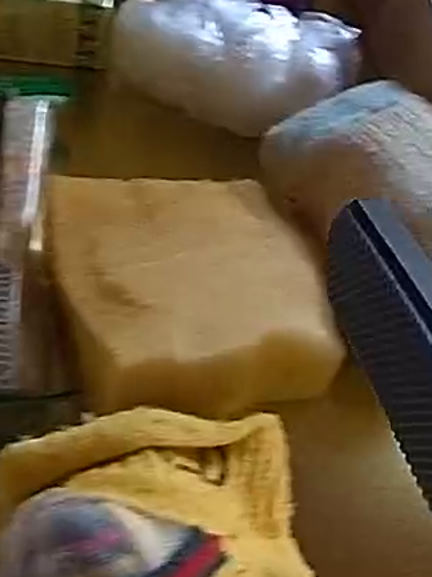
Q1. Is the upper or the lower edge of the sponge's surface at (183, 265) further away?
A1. Upper.

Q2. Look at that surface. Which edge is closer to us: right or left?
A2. Left.

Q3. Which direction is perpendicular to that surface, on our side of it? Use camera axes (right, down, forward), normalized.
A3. (0.28, -0.61, -0.74)

